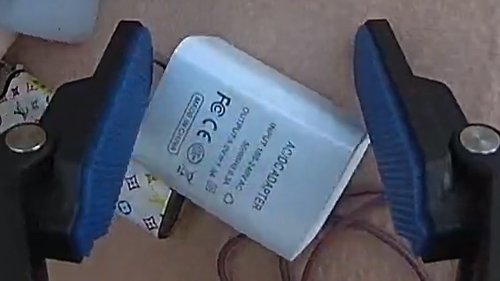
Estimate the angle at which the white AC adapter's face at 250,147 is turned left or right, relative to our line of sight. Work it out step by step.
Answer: Normal (right, down, forward): (-0.35, 0.16, -0.92)
Result: 21 deg left
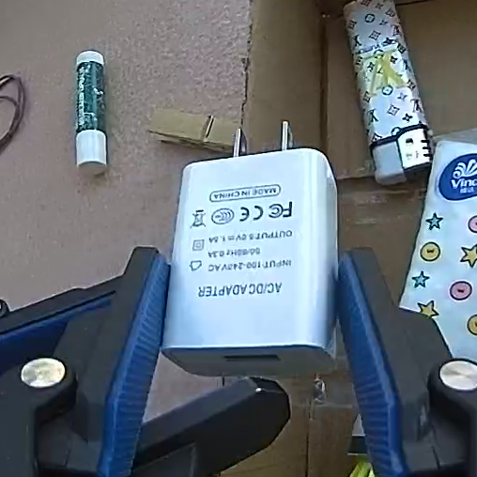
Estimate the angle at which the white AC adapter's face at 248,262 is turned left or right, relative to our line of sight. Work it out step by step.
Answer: Normal (right, down, forward): (-0.29, -0.34, -0.89)
Result: 17 deg left
